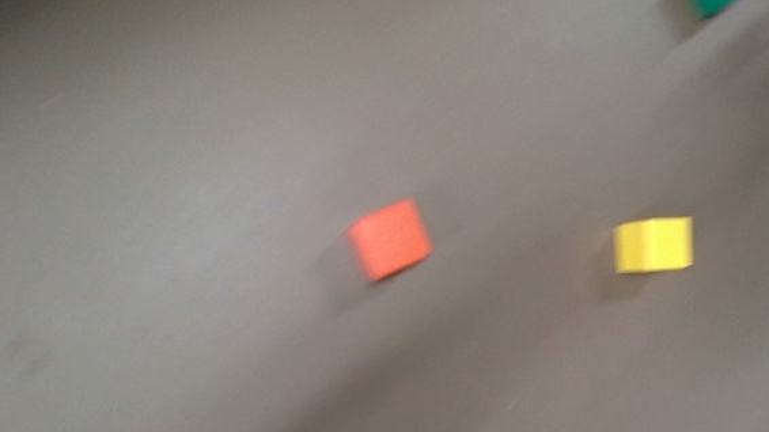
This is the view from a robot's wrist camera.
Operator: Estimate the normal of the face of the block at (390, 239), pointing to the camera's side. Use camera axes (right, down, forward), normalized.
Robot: (0.20, -0.11, -0.97)
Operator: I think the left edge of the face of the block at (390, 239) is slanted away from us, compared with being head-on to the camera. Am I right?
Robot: no
